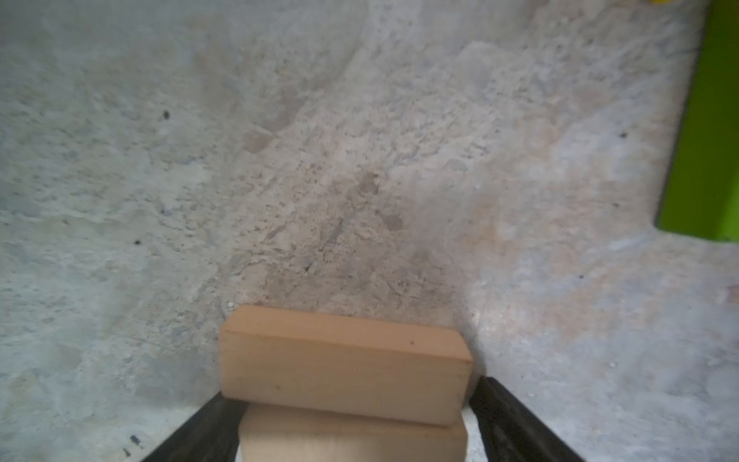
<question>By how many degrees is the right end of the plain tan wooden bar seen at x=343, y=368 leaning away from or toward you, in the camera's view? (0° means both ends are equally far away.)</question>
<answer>0°</answer>
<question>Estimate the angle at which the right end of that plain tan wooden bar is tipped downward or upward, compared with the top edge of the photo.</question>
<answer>9° down</answer>
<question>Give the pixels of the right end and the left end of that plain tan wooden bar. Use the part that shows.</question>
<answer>x=472, y=387 and x=214, y=348</answer>
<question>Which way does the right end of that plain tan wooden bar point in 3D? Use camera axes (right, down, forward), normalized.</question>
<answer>[0.99, 0.14, 0.03]</answer>
